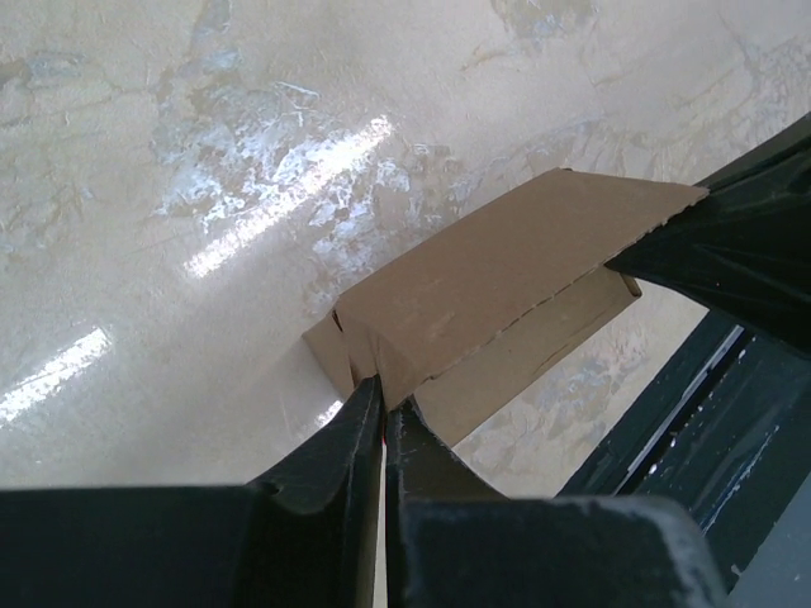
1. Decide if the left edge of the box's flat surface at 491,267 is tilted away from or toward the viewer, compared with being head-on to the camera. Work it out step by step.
Normal (right, down, forward): (-0.28, -0.82, -0.50)
Result: away
